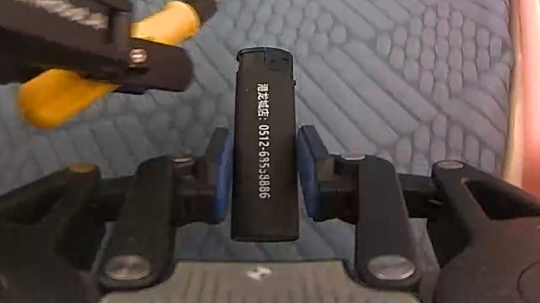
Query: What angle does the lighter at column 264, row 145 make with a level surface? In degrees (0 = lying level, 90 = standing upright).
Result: 5°
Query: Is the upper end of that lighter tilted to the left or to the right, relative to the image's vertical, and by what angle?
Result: 2° right
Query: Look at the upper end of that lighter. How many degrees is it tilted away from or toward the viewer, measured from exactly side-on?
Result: 18° away
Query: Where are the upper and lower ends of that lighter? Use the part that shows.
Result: column 266, row 47 and column 260, row 243
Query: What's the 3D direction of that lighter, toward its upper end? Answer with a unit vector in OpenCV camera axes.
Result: [0.02, -0.96, 0.29]
